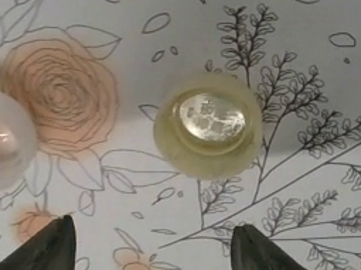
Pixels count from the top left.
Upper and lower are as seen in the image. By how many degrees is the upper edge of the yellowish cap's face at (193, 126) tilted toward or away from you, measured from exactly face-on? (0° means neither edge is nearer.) Toward me by 9 degrees
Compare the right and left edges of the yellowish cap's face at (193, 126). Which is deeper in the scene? The left edge
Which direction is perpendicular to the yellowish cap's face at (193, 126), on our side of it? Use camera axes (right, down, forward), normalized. (-0.20, 0.16, -0.97)
